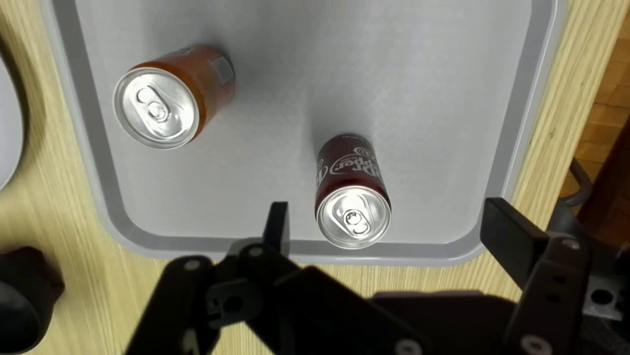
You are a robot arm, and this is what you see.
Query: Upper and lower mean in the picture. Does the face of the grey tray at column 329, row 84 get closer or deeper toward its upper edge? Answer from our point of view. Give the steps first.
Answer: Normal (right, down, forward): (-0.03, 0.43, -0.90)
Result: closer
